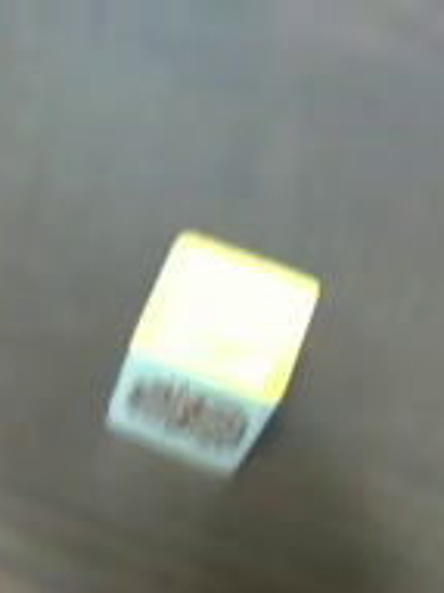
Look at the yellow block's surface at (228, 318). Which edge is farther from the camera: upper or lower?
Upper

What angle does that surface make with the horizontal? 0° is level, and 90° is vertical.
8 degrees

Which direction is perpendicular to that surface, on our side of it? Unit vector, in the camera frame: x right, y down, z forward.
x=0.20, y=-0.50, z=-0.84

